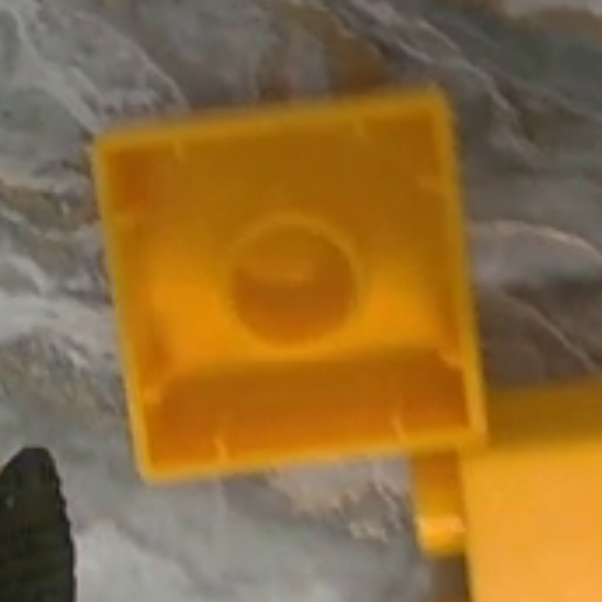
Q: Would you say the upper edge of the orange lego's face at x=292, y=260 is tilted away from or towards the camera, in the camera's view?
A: towards the camera
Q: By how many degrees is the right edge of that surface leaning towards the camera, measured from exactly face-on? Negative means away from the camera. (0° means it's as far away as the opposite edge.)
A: 4
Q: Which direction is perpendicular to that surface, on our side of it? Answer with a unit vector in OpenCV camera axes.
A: (-0.06, 0.36, -0.93)
